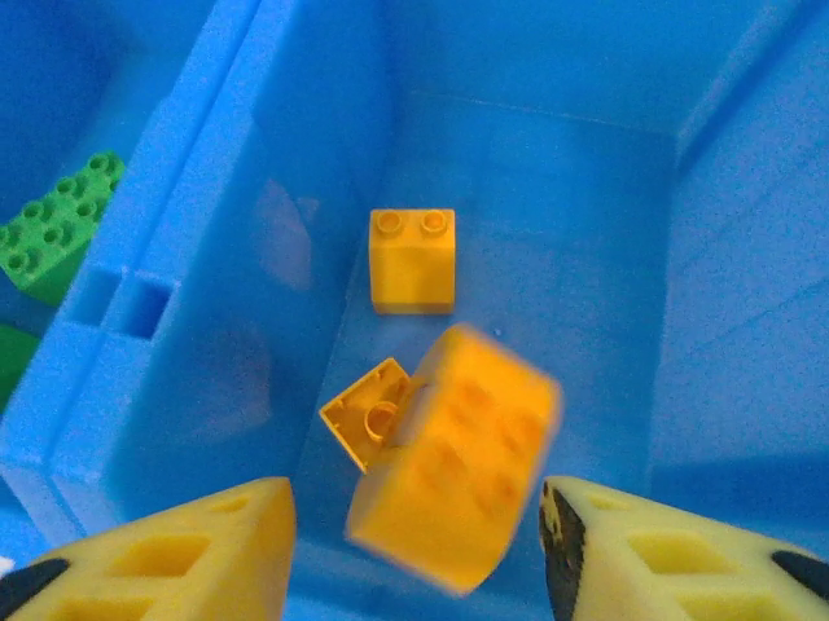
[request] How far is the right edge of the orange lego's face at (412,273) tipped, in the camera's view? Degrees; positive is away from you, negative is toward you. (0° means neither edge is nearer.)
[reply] 2
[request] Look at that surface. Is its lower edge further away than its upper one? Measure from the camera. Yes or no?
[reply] yes
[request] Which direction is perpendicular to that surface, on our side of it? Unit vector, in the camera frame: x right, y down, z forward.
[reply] [0.03, 0.43, -0.90]
